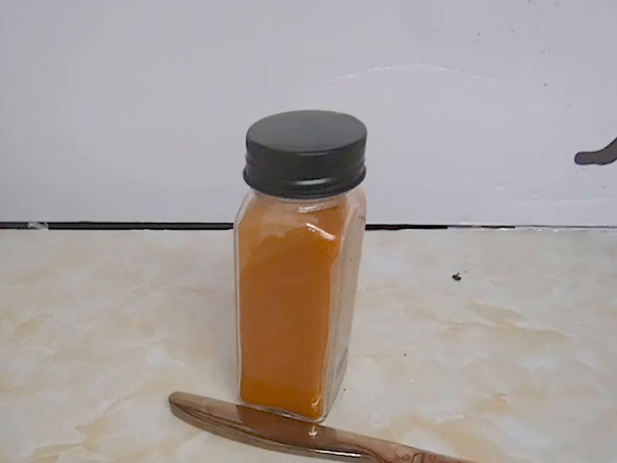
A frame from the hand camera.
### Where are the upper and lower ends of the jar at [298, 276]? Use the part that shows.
[308, 111] and [289, 420]

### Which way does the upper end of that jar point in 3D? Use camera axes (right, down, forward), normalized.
(0.04, -0.94, -0.33)

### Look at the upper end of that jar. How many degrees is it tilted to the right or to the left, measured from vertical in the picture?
3° right

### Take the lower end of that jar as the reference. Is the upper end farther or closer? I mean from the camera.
closer

